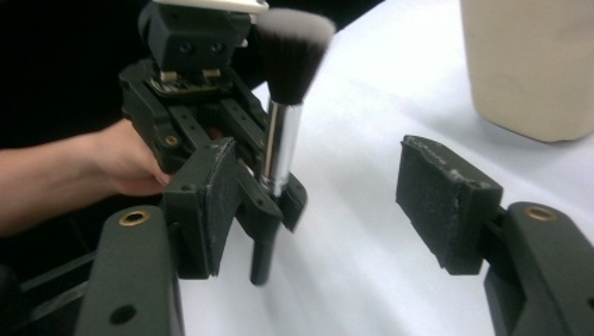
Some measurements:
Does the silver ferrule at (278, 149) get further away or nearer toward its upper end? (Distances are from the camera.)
Nearer.
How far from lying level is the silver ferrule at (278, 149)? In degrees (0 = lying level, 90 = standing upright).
54°.
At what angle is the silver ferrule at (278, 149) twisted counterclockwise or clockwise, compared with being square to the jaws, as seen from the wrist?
Clockwise by 8°.
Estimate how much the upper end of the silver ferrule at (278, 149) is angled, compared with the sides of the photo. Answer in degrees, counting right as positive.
7
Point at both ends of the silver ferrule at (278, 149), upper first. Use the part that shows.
(284, 102) and (272, 195)
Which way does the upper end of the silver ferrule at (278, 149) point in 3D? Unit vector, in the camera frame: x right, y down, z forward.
(0.14, -0.84, -0.53)
